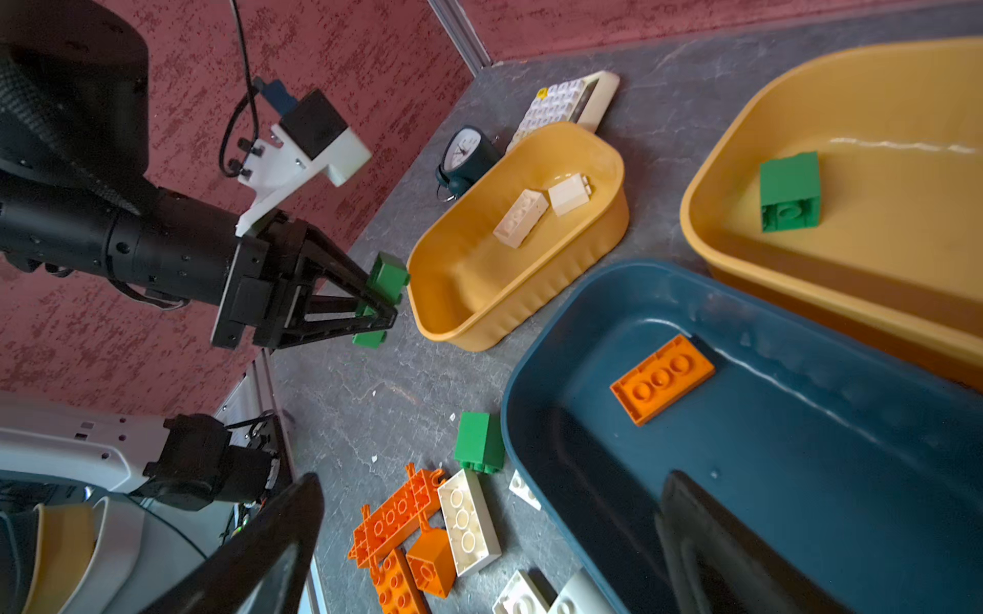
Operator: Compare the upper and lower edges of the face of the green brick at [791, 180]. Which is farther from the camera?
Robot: Upper
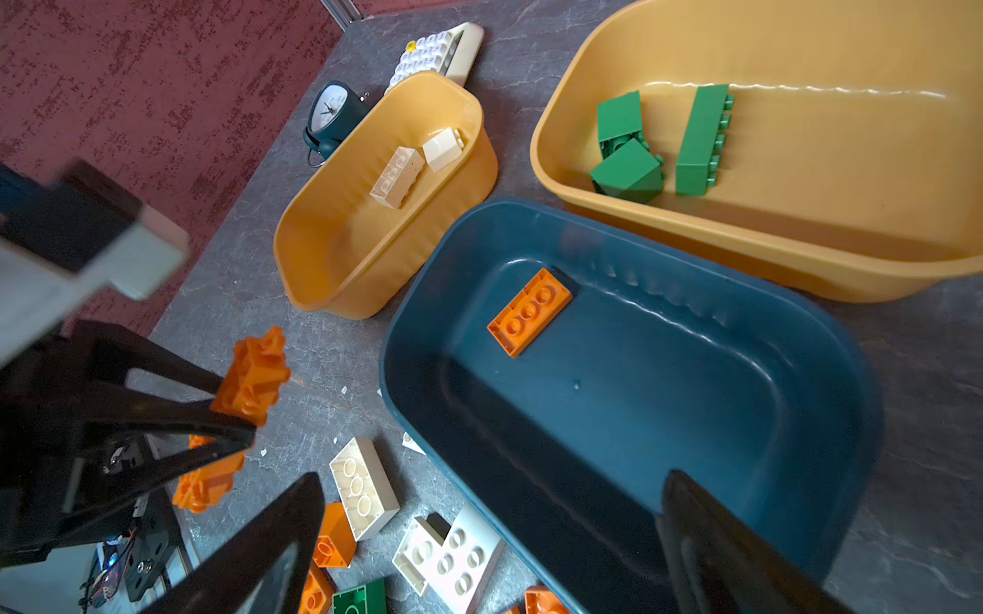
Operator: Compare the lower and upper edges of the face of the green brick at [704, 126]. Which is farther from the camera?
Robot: Upper
